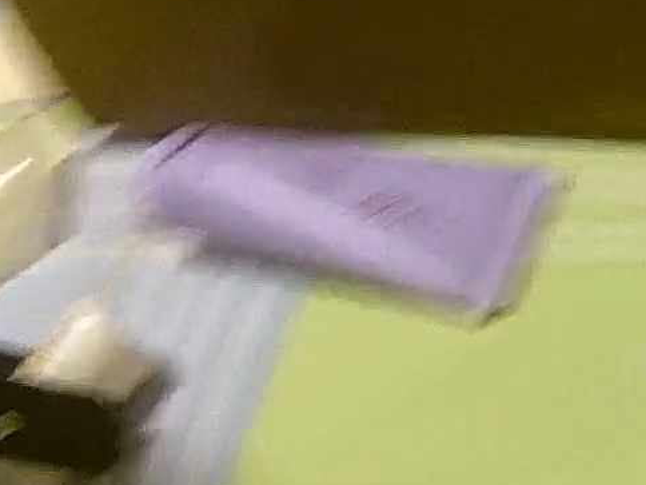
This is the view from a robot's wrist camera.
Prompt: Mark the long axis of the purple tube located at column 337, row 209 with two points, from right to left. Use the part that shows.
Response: column 537, row 255 and column 140, row 166

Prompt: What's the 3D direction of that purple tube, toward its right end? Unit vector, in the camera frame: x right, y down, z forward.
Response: (0.86, 0.20, -0.47)

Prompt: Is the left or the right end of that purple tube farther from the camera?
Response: the left end

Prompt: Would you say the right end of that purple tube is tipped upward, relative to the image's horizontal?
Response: no

